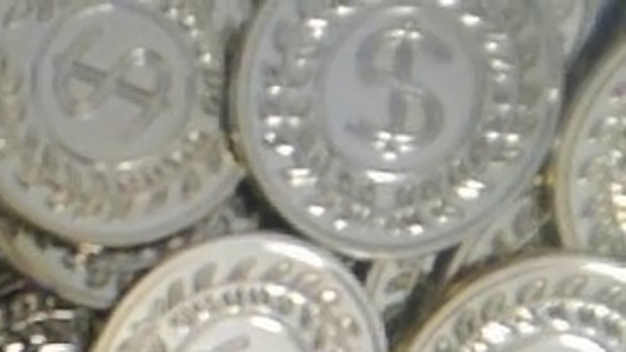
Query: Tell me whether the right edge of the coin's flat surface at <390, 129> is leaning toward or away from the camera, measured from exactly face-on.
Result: Away.
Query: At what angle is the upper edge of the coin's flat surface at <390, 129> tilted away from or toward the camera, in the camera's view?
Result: 7 degrees away.
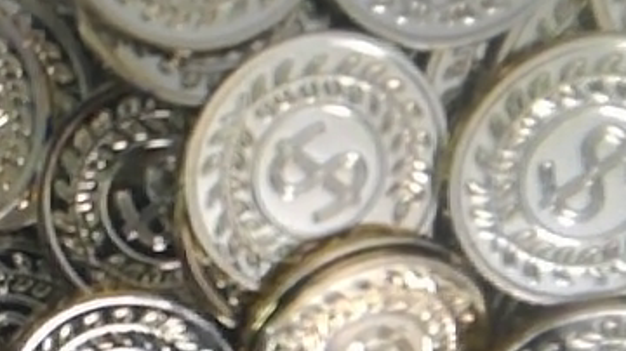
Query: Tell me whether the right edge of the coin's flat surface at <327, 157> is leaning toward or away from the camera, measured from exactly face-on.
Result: Away.
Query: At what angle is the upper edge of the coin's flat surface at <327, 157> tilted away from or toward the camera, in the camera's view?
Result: 5 degrees toward.
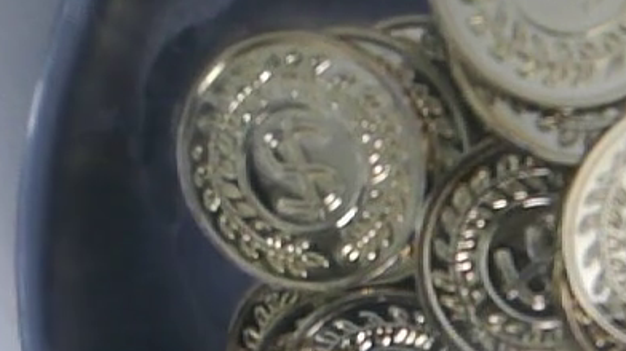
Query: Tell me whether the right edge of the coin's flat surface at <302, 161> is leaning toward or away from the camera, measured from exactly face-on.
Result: Toward.
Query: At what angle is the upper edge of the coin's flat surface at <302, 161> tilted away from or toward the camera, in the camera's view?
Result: 4 degrees toward.
